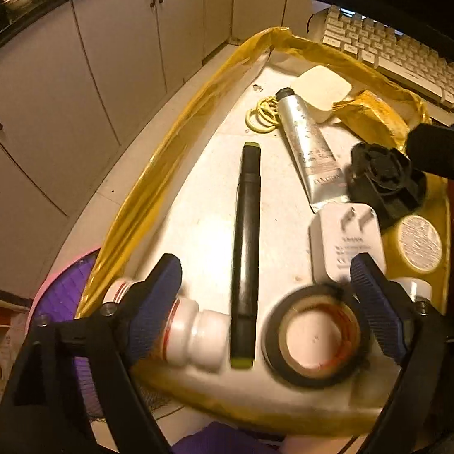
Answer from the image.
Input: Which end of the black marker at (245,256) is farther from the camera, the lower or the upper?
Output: upper
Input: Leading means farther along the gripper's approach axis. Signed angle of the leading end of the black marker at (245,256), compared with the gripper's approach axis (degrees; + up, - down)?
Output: 45
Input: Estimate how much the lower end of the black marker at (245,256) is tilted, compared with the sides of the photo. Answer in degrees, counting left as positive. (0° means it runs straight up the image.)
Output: 2
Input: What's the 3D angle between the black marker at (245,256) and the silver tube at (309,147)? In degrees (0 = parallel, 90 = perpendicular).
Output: 24°
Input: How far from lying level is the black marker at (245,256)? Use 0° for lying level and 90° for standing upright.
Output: 2°
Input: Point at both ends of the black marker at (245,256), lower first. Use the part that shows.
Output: (242,369) and (251,142)
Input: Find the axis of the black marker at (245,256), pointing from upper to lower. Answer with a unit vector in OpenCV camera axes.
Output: (-0.08, 0.93, -0.36)
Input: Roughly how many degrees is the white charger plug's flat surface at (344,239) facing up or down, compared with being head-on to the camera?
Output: up by 22°
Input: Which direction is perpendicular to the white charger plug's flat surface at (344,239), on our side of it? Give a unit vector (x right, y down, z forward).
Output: (0.00, -0.38, -0.92)
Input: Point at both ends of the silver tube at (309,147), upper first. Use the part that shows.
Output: (281,89) and (334,206)
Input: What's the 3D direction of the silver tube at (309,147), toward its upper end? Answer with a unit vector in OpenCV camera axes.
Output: (-0.29, -0.94, 0.18)
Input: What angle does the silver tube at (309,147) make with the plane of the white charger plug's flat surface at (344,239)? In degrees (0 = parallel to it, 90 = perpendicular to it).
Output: 11°
